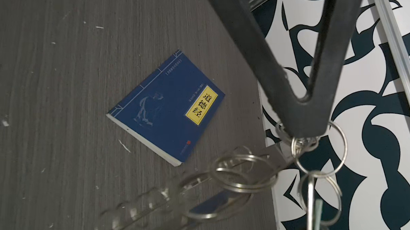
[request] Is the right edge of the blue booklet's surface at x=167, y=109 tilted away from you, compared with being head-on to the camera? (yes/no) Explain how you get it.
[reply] Normal (right, down, forward): [0.53, -0.35, -0.77]
Result: yes
